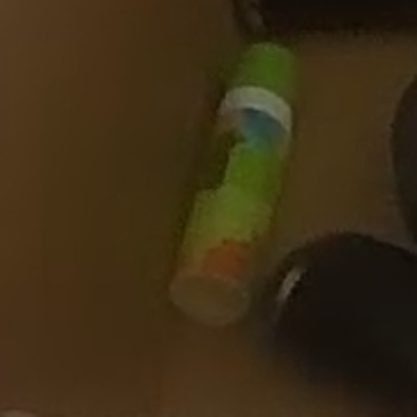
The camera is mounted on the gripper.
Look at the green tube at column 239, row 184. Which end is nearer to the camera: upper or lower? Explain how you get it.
Ends: upper column 275, row 42; lower column 205, row 325
Axis, lower to upper (right, down, forward): [0.20, -0.75, 0.64]
Result: the lower end
